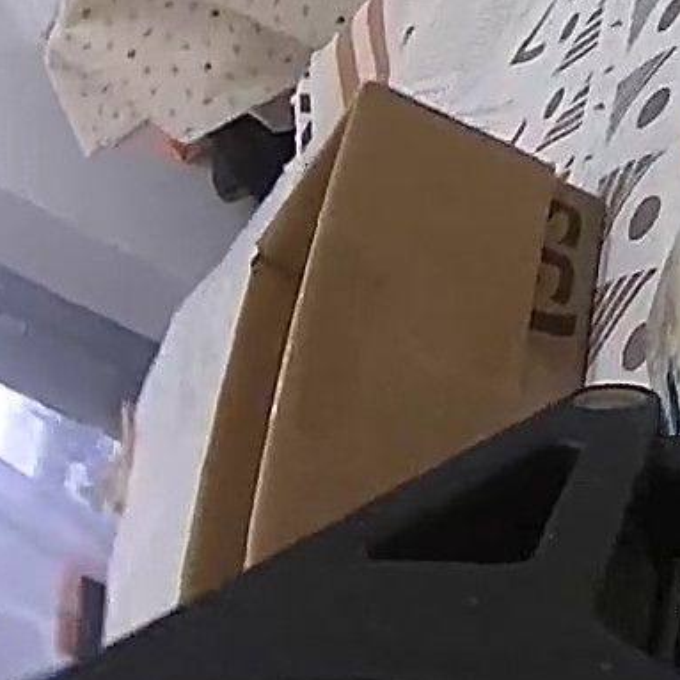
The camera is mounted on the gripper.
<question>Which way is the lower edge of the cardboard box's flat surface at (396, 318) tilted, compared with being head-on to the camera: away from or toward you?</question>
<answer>Toward me</answer>
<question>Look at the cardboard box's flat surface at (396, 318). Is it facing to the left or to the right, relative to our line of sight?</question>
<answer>To the right</answer>
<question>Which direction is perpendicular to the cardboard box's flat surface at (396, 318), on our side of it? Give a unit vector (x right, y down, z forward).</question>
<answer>[0.23, -0.38, -0.90]</answer>
